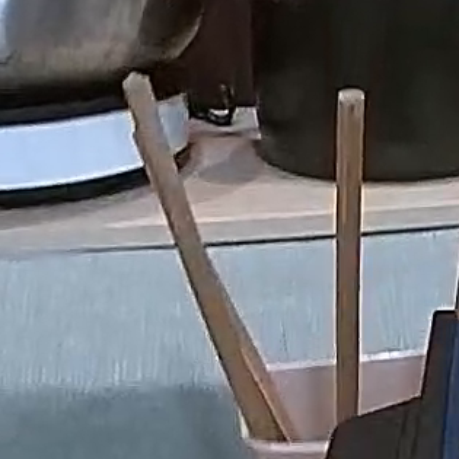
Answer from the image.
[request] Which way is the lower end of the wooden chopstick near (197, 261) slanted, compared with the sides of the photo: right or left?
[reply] right
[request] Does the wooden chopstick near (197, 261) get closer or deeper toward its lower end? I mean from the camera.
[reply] deeper
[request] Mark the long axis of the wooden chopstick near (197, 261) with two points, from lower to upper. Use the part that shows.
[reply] (276, 444) and (128, 75)
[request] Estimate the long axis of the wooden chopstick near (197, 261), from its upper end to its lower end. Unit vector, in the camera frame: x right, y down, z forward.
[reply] x=0.33, y=0.87, z=0.37
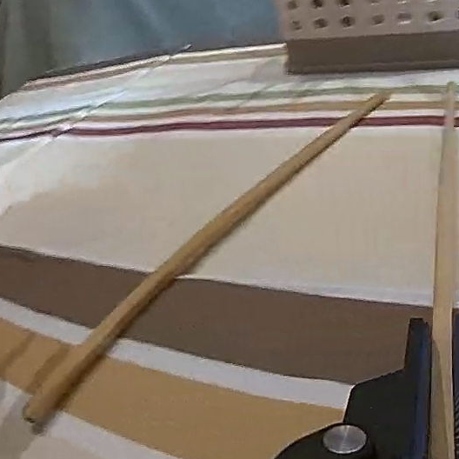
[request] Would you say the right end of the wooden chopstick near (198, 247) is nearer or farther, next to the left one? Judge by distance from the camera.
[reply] farther
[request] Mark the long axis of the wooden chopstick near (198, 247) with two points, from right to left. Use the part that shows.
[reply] (389, 89) and (24, 417)
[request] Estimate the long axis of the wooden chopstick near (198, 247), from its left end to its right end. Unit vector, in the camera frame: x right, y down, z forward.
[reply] x=0.64, y=-0.56, z=0.52
